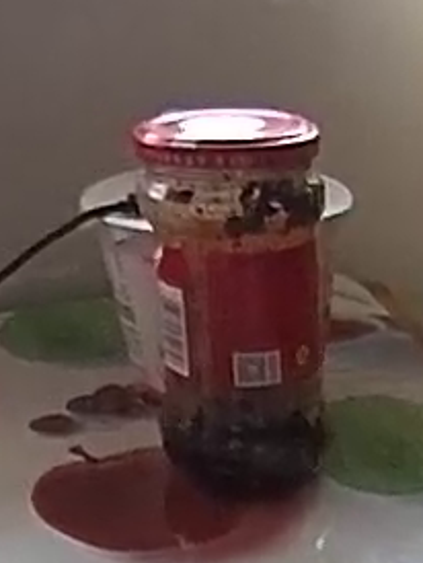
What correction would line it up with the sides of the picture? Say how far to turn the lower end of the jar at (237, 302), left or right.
Turn it left by 3 degrees.
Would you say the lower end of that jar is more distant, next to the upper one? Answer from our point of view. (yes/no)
Yes.
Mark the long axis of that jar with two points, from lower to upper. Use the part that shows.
(246, 498) and (222, 108)
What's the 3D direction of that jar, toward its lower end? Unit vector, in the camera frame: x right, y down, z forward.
(0.04, 0.95, 0.31)
